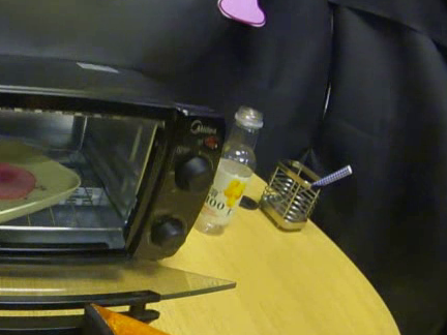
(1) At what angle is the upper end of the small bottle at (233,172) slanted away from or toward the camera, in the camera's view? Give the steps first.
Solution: Ends: upper (250,108); lower (208,235)
Axis, lower to upper (right, down, forward): x=0.29, y=-0.94, z=-0.15
Result: 10 degrees toward
